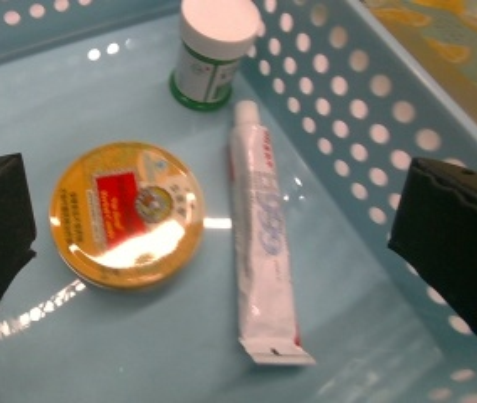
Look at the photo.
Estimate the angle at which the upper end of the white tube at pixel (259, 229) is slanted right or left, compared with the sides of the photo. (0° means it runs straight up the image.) 6 deg left
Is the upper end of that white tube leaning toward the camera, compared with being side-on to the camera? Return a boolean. false
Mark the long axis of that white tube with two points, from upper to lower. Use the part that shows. (244, 100) and (274, 366)
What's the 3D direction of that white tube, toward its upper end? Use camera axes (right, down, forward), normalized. (-0.09, -0.95, 0.31)
